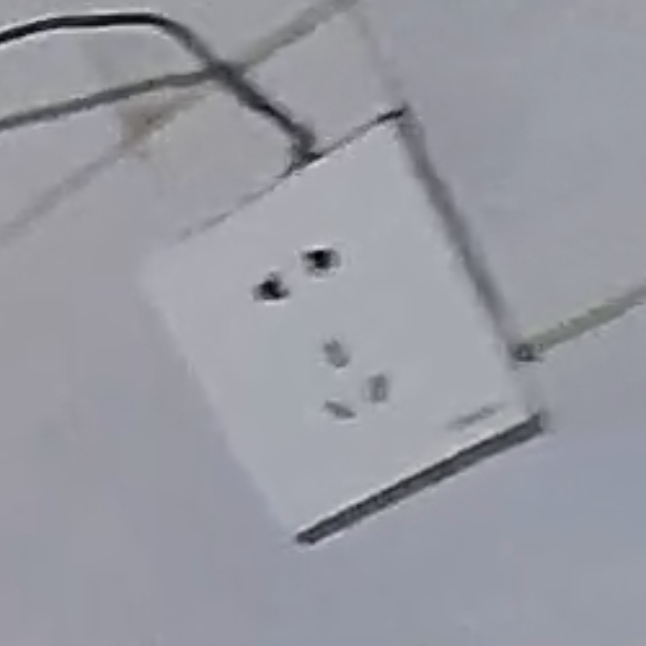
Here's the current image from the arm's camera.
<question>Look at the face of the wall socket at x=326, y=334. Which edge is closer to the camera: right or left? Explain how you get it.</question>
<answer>Normal (right, down, forward): (-0.46, 0.28, -0.84)
Result: the right edge</answer>
